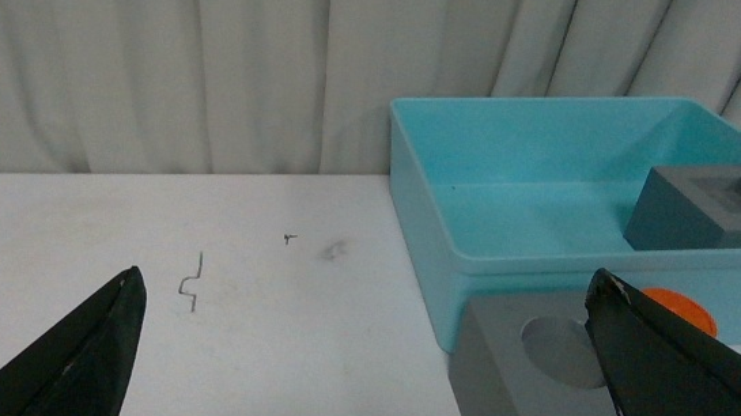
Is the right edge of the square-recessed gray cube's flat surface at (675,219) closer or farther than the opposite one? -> Closer.
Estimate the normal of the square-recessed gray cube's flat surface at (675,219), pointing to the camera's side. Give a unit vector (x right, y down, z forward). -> x=-0.98, y=0.06, z=-0.19
